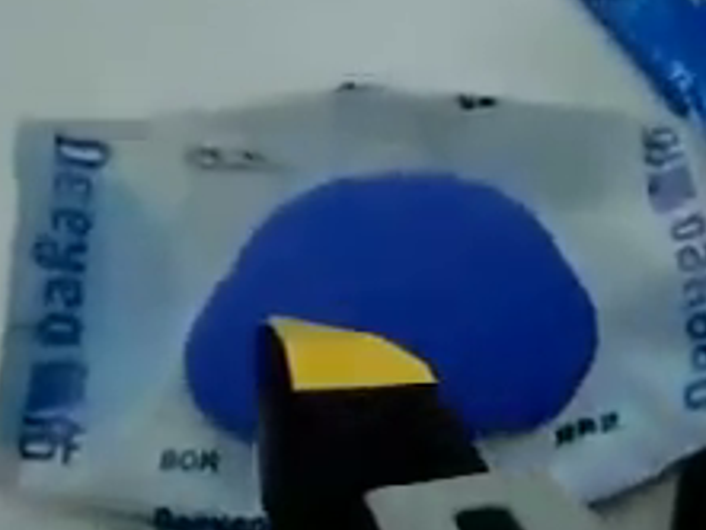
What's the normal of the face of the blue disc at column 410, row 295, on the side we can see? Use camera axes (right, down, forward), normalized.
(0.17, -0.29, -0.94)
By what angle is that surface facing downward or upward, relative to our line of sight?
Up by 15 degrees.
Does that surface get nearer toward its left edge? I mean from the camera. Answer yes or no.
Yes.
